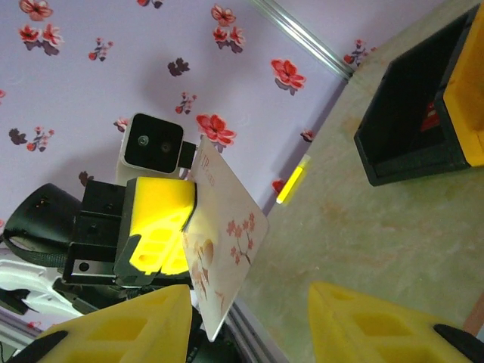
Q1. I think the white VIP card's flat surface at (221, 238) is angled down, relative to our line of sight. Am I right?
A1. No.

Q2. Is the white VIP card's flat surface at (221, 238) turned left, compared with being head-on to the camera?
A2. Yes.

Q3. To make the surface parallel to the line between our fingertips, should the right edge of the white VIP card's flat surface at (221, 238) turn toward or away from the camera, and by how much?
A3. Turn it 57 degrees away from the camera.

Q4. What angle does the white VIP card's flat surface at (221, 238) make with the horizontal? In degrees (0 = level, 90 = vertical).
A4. 26 degrees.

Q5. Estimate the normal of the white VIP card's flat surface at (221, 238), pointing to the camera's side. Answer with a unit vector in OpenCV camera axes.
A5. x=-0.85, y=-0.22, z=-0.47

